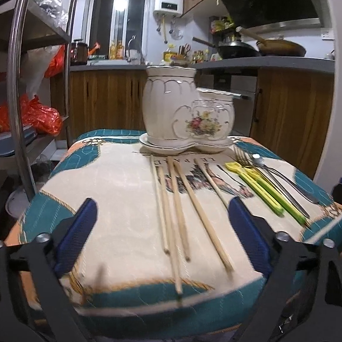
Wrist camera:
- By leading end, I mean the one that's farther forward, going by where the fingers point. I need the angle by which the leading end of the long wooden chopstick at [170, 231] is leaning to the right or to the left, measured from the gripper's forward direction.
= 4 deg left
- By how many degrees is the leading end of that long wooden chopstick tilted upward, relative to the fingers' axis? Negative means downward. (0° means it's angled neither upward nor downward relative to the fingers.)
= 7
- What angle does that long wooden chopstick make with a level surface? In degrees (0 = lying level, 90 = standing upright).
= 1 deg
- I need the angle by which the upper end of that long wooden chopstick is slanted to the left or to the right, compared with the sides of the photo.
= 9 deg left
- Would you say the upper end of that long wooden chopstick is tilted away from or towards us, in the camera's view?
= away
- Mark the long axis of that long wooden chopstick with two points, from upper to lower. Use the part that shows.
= [160, 166] and [180, 294]
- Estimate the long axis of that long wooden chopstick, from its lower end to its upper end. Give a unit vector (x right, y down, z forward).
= x=-0.12, y=-0.47, z=0.87
